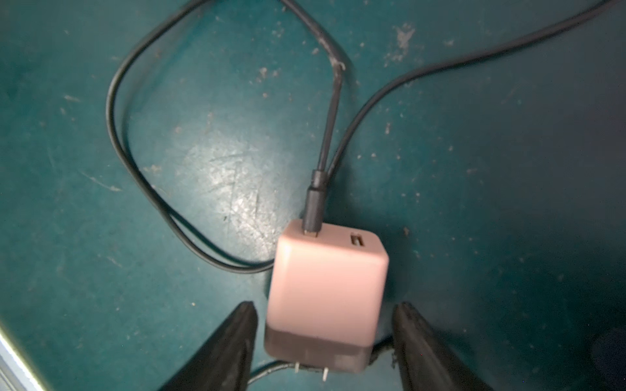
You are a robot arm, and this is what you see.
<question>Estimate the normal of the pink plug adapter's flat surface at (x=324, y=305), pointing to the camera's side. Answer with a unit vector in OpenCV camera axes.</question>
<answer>x=-0.07, y=0.12, z=-0.99</answer>
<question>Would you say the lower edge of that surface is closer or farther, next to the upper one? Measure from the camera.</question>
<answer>Farther</answer>
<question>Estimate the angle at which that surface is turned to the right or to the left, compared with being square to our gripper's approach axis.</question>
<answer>To the left by 3 degrees</answer>
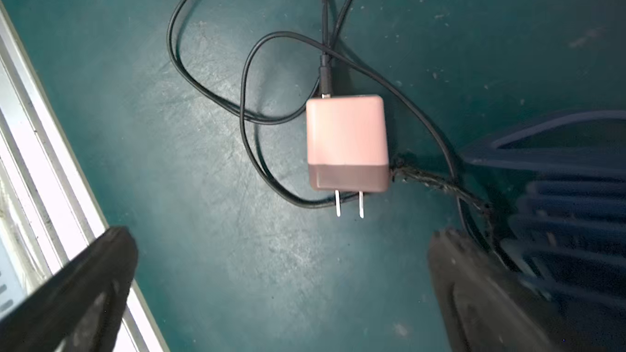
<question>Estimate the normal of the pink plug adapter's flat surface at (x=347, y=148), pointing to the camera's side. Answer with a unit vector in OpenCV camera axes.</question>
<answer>x=-0.07, y=0.27, z=-0.96</answer>
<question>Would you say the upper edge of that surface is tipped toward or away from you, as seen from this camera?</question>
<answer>Toward me</answer>
